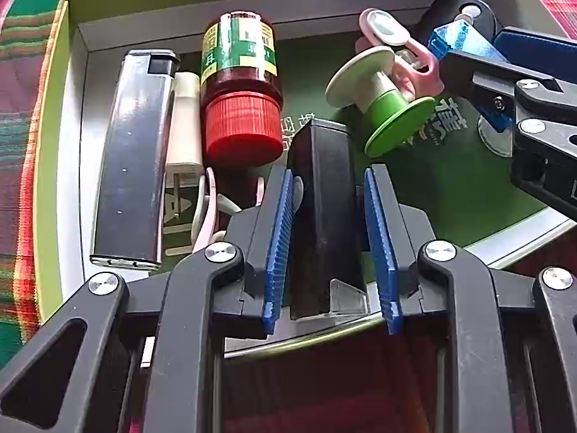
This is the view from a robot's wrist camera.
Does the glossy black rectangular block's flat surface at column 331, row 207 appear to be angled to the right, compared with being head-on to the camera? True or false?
True

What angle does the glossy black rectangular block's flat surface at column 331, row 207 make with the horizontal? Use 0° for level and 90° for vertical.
15°

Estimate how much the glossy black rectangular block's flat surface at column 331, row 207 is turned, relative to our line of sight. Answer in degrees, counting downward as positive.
-23

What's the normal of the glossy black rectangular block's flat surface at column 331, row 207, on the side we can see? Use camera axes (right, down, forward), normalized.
x=0.33, y=-0.33, z=-0.88

